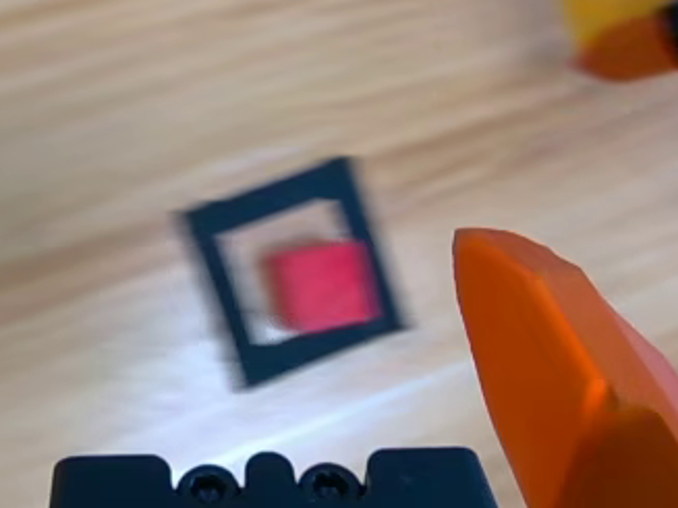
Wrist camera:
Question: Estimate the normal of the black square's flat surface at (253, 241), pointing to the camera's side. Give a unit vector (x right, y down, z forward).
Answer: (0.29, 0.00, -0.96)

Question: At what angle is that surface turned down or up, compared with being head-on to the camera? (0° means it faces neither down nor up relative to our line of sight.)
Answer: 1 degree up

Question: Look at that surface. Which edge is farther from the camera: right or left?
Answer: The right edge

